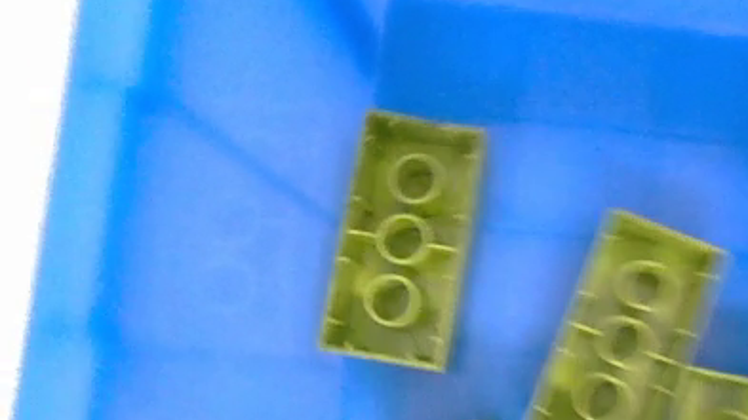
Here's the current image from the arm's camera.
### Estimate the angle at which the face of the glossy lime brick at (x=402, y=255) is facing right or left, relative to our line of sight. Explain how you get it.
Normal (right, down, forward): x=-0.22, y=-0.23, z=-0.95
Result: Left by 11 degrees

